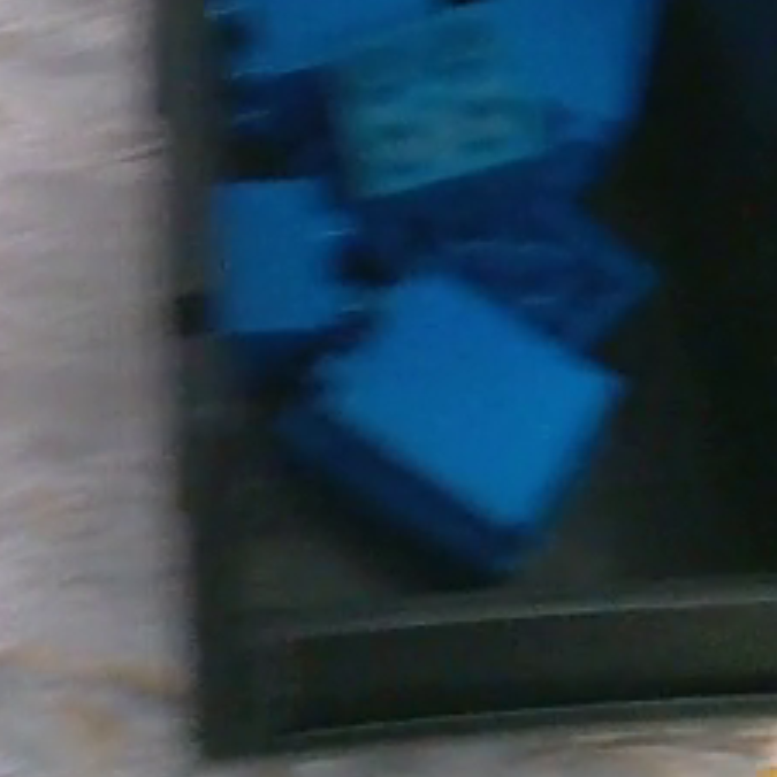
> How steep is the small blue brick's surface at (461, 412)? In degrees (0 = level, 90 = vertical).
9 degrees
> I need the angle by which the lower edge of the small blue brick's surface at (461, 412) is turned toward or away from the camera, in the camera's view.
15 degrees toward the camera
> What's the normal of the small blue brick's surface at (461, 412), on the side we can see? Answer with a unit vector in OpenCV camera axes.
x=0.05, y=-0.28, z=-0.96
